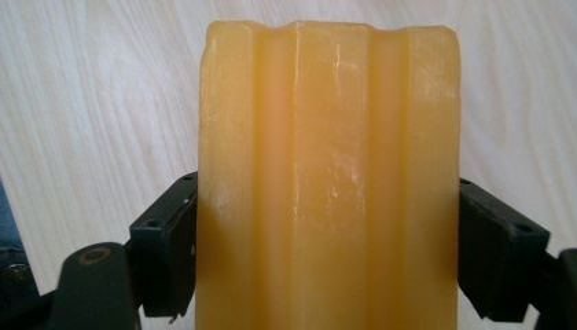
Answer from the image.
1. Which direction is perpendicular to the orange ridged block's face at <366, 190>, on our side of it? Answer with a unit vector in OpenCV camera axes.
x=0.06, y=-0.01, z=-1.00
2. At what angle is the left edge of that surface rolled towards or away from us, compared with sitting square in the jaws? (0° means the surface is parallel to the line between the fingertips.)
towards us by 4 deg
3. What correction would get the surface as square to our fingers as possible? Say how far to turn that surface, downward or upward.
turn it downward by 18 deg
